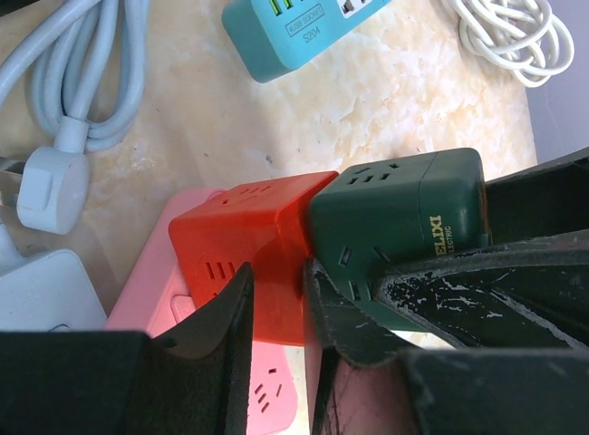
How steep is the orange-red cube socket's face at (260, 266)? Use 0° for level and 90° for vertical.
66 degrees.
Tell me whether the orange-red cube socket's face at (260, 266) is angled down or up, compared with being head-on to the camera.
Down.
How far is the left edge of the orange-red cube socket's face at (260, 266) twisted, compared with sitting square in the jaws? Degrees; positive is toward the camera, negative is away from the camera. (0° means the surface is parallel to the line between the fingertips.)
-28
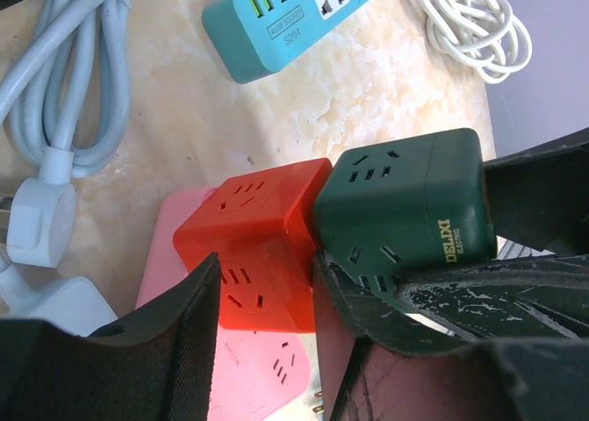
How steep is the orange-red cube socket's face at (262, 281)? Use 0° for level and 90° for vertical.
67 degrees.
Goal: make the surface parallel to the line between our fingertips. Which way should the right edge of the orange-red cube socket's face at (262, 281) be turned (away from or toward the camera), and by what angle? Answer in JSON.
{"turn": "away", "degrees": 25}
